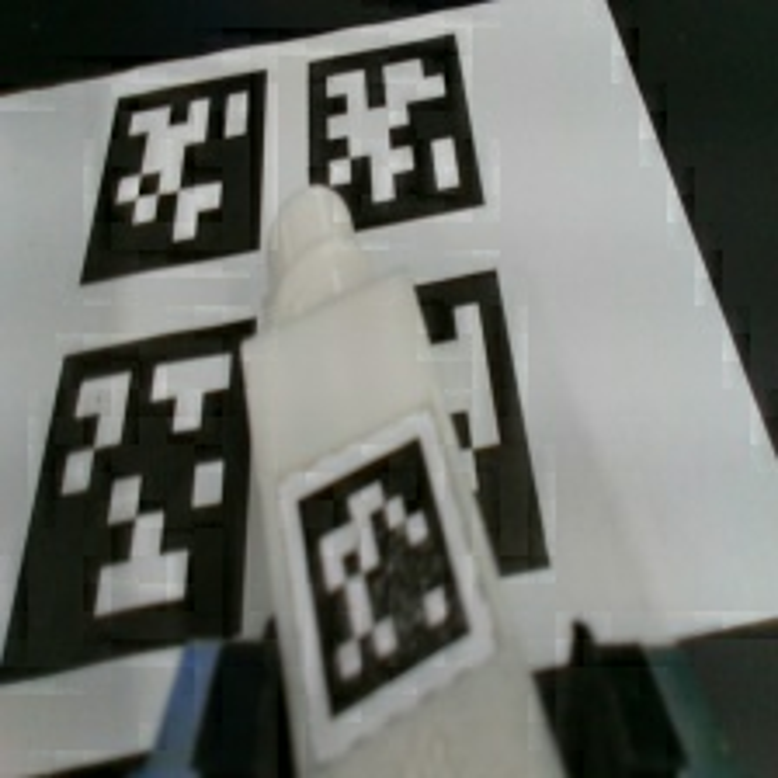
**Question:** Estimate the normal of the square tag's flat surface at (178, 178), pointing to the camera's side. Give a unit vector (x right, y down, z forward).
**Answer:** x=-0.07, y=-0.64, z=-0.77

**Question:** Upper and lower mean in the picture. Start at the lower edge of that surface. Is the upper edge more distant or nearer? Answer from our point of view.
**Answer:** more distant

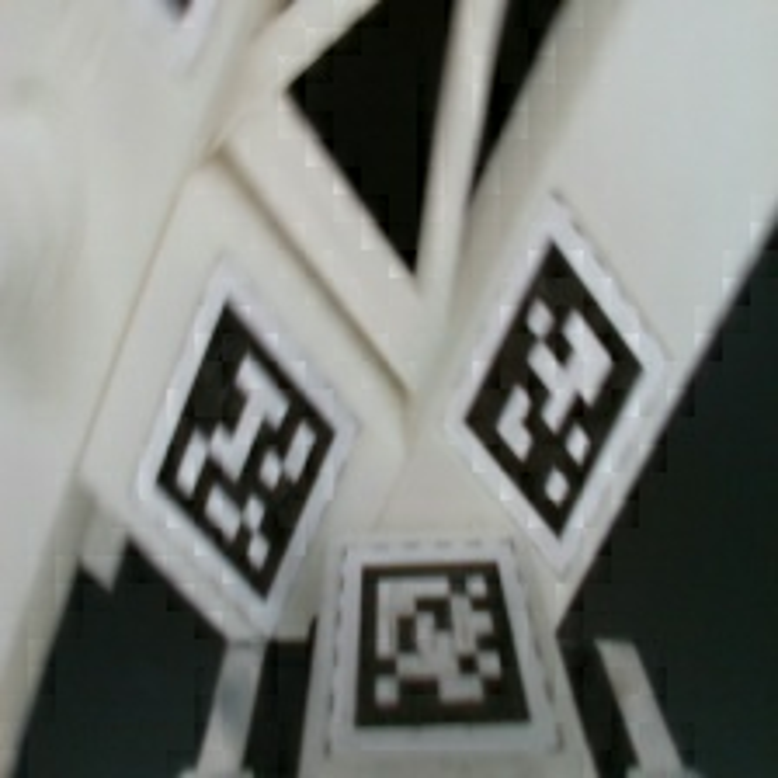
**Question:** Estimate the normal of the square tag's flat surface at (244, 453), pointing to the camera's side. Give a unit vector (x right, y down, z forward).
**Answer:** x=0.07, y=0.27, z=-0.96

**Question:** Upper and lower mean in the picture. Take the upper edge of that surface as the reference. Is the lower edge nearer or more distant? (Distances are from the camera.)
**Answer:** more distant

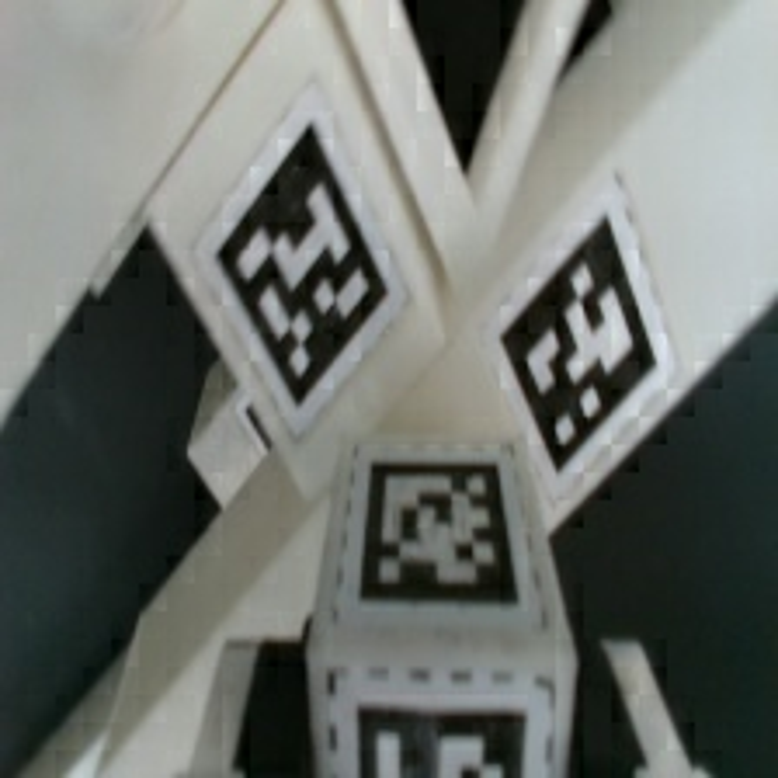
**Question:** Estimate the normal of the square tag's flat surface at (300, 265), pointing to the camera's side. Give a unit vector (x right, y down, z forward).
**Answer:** x=0.03, y=0.46, z=-0.89

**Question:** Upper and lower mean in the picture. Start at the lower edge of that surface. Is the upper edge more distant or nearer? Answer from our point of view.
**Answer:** nearer

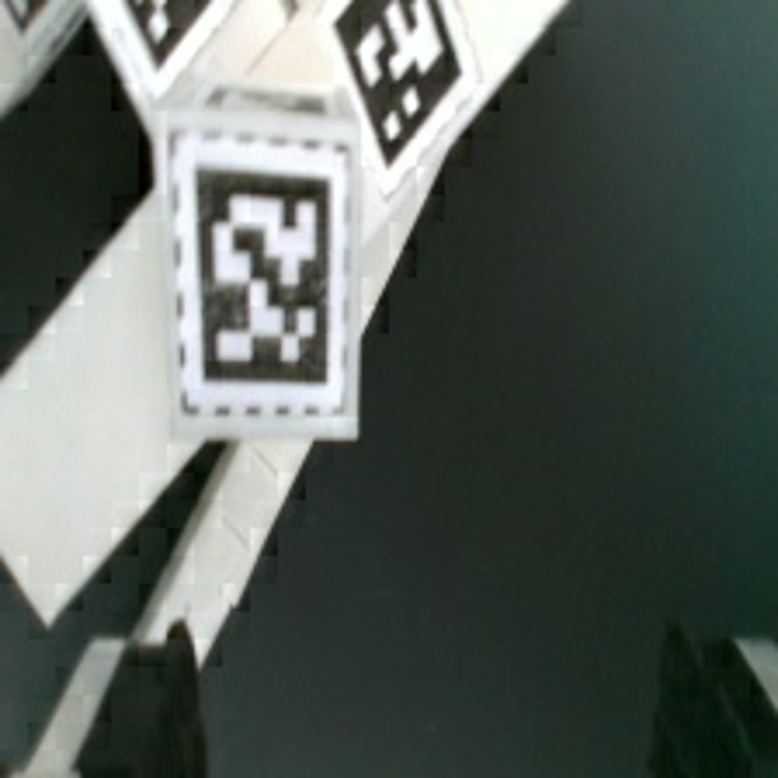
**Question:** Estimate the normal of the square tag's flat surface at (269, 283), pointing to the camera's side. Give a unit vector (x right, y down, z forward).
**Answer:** x=0.13, y=0.37, z=-0.92

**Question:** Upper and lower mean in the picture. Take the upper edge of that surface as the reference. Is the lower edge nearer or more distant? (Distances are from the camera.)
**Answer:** more distant

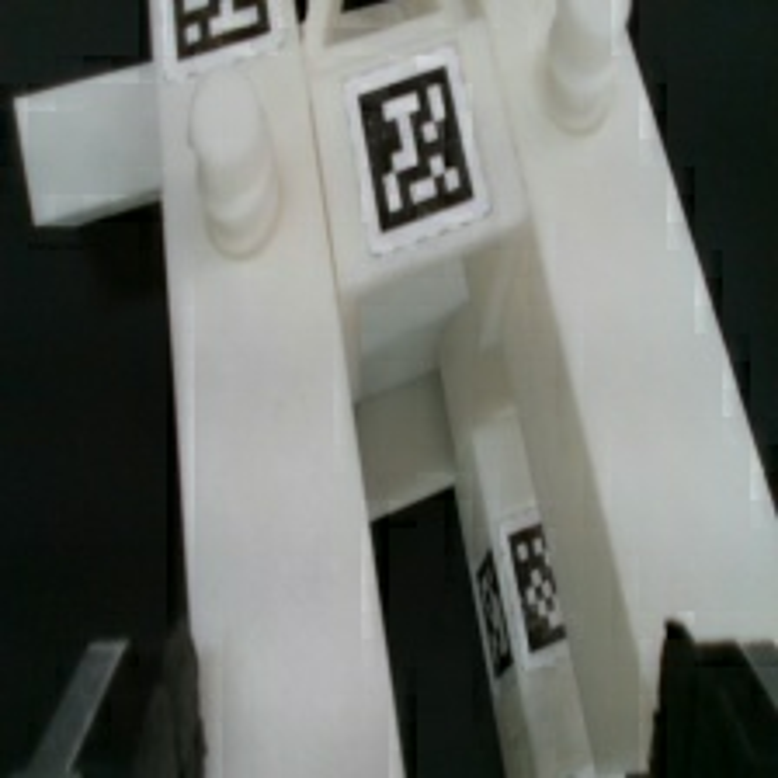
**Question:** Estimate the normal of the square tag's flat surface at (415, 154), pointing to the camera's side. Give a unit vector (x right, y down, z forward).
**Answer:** x=0.02, y=-0.31, z=-0.95

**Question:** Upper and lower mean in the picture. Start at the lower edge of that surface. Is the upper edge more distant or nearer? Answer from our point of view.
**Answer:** more distant

